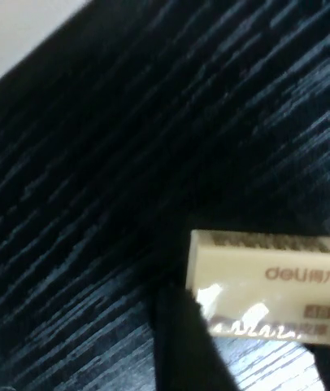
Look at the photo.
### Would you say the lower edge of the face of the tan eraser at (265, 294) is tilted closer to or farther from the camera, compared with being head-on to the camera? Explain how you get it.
Normal (right, down, forward): [0.09, 0.20, -0.97]
Result: Farther from the camera

